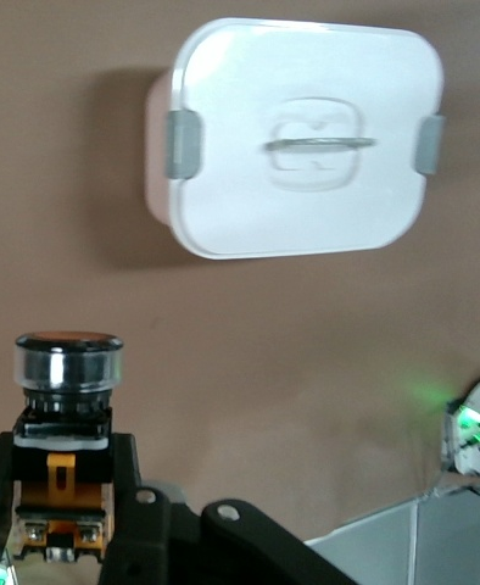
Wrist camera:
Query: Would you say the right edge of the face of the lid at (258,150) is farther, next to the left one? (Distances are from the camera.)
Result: yes
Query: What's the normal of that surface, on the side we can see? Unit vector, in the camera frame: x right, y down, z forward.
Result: (0.53, 0.24, -0.81)
